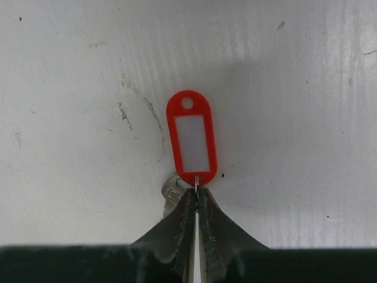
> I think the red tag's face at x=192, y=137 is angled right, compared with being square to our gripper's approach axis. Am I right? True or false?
False
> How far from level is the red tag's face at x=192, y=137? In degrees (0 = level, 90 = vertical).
1°
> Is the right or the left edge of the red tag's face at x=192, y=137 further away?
Left
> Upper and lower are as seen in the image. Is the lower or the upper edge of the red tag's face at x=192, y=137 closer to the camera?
Upper
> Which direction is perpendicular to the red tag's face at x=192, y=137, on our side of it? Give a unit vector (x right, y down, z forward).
[-0.29, 0.33, -0.90]
